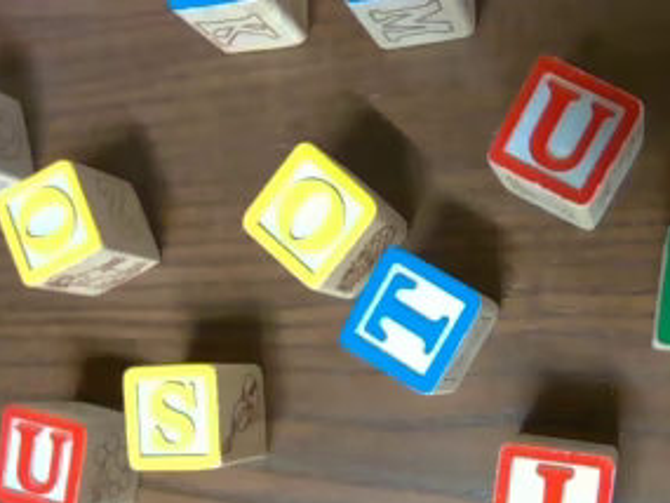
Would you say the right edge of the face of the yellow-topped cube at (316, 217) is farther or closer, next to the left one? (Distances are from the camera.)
closer
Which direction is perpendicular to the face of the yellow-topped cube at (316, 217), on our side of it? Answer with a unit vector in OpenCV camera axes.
x=-0.36, y=-0.15, z=-0.92
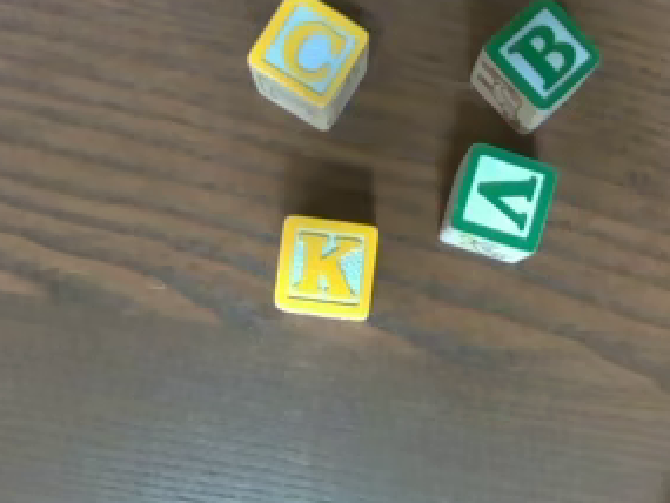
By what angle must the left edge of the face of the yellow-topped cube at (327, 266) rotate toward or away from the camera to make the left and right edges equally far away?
turn it toward the camera by 3°
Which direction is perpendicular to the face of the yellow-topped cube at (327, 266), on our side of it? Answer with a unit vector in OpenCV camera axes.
x=-0.04, y=-0.10, z=-0.99
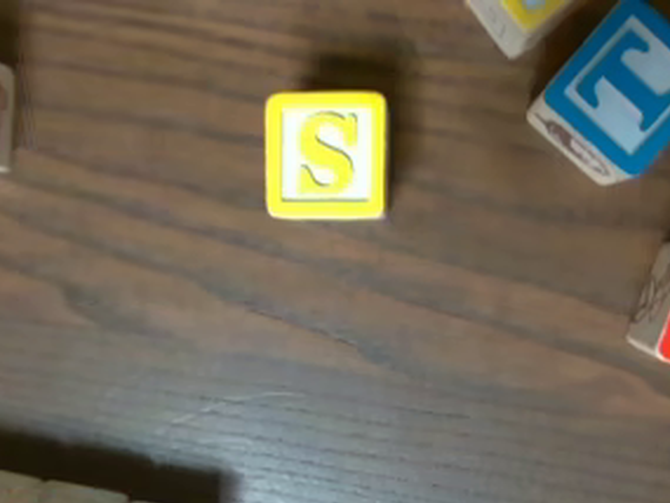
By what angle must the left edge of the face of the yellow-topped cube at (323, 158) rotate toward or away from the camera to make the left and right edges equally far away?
turn it toward the camera by 7°
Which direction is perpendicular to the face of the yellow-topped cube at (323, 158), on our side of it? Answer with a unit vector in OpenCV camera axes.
x=-0.10, y=0.01, z=-1.00
